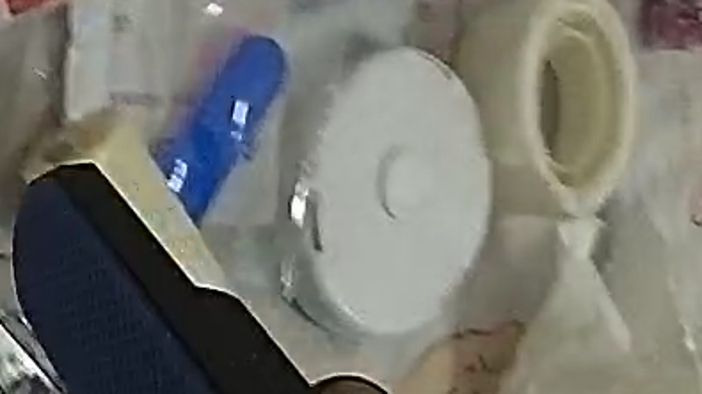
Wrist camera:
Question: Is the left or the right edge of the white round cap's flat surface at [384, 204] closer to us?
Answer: left

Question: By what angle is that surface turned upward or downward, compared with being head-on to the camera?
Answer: down by 3 deg

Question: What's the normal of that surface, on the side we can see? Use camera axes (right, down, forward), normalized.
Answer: x=0.68, y=0.03, z=-0.74

